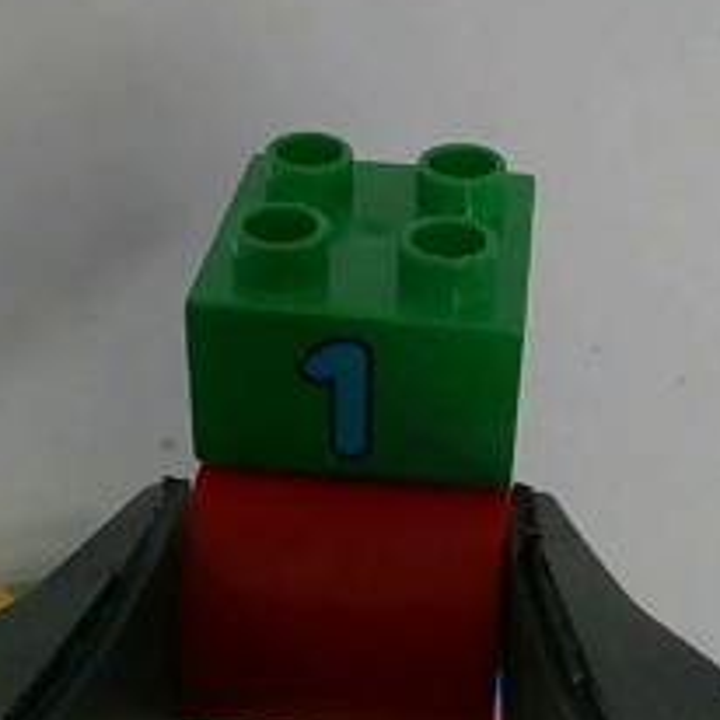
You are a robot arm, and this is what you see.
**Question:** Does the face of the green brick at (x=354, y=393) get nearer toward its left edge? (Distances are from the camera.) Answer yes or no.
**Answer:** No

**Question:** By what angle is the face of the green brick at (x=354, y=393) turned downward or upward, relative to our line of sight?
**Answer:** Down by 35°

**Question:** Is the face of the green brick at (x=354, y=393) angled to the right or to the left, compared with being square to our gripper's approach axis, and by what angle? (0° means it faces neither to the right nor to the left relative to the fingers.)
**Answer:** Left by 7°

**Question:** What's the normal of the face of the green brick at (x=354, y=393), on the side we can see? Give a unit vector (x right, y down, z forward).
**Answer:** [-0.15, 0.55, -0.82]

